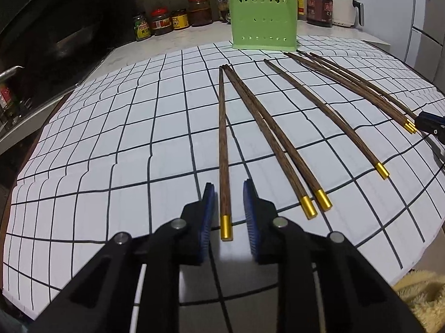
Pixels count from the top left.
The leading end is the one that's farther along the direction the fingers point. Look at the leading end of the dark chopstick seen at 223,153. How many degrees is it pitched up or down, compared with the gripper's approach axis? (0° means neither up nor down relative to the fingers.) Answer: 30 degrees up
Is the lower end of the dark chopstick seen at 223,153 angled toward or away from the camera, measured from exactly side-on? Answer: Toward the camera
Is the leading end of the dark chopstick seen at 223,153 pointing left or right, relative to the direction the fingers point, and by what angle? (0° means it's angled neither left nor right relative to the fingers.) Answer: 2 degrees left
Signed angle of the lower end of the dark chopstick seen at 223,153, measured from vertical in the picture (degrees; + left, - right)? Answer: -2
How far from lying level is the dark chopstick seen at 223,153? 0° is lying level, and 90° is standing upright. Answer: 1 degree
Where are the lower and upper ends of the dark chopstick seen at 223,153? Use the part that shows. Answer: 226,240 and 220,66
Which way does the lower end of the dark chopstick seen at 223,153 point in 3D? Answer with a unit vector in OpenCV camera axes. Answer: [0.02, 0.79, -0.61]
